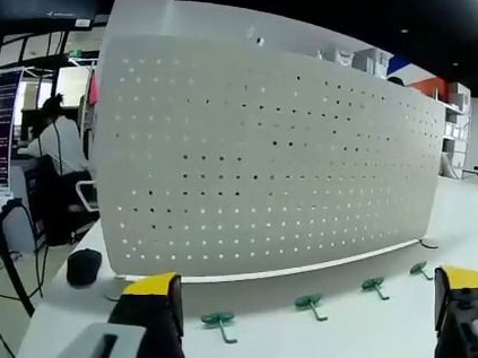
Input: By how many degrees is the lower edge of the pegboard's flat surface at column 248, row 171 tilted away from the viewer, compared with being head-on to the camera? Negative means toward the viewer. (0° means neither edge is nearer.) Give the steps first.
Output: Normal (right, down, forward): (0.18, 0.22, -0.96)
Result: 11
